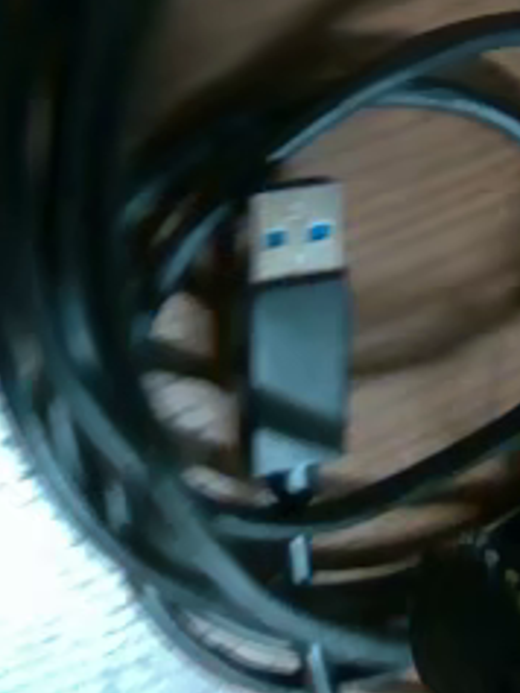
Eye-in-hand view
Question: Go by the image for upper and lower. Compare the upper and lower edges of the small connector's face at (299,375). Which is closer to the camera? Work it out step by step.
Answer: Normal (right, down, forward): [0.40, 0.41, -0.82]
Result: Upper.

